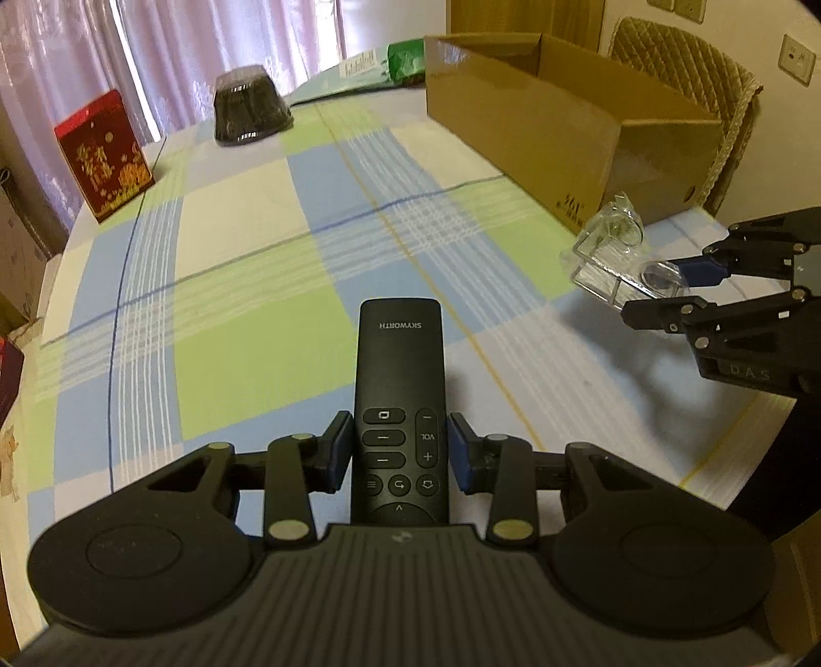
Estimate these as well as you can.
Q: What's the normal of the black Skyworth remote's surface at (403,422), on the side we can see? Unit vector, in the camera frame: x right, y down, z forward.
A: x=0.02, y=-0.50, z=-0.87
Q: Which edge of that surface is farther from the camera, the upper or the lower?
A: upper
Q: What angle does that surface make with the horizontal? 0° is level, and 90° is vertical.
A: 6 deg
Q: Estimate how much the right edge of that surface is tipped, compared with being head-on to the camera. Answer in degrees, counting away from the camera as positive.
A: 0
